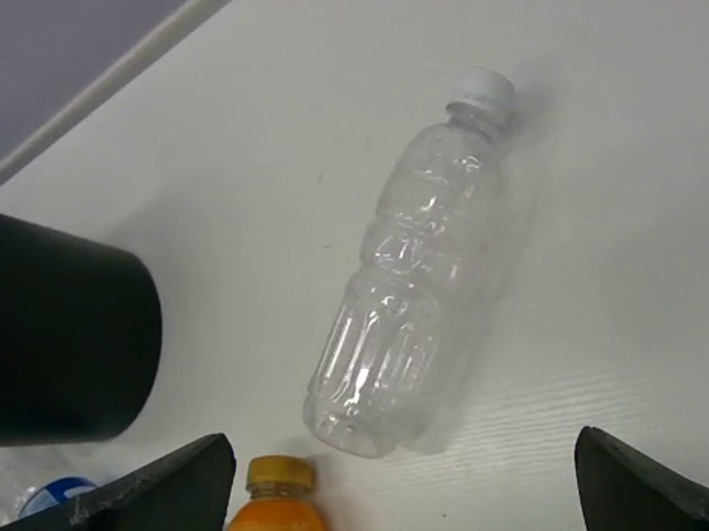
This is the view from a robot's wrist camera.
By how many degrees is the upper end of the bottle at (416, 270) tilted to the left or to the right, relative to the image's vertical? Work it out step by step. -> Ends: upper (485, 69); lower (353, 454)
Result: Right by 19°
